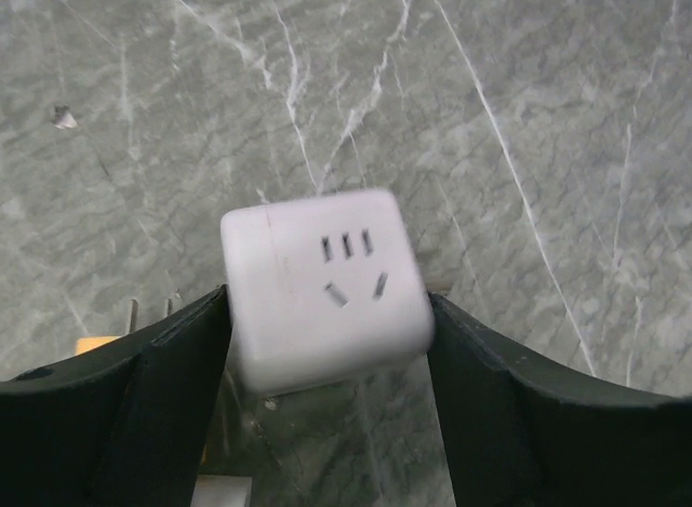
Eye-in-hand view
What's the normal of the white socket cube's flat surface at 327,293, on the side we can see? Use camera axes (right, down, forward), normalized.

(0.12, -0.35, -0.93)

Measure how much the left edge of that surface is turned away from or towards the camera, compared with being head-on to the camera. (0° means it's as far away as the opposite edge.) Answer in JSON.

{"direction": "towards", "degrees": 5}

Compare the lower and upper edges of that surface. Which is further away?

upper

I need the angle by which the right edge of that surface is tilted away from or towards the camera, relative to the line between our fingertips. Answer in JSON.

{"direction": "away", "degrees": 7}

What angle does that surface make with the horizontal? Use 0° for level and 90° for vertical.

1 deg

